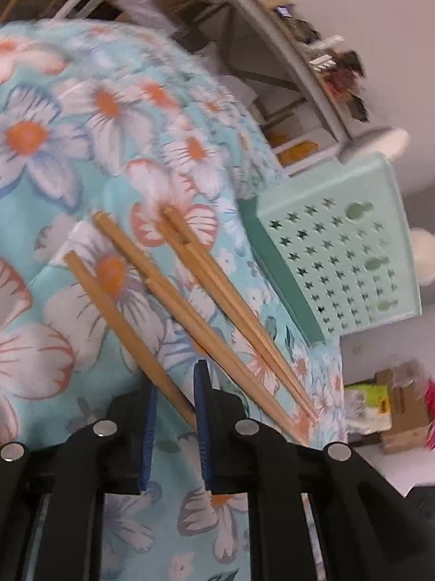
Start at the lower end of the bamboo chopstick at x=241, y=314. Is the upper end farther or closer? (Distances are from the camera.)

closer

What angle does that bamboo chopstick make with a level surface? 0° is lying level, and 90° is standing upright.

1°

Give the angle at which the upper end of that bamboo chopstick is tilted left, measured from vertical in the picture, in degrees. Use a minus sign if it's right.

38

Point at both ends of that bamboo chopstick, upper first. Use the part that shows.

x=158, y=212 and x=318, y=419

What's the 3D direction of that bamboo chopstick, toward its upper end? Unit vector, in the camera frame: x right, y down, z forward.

(-0.54, -0.67, -0.52)

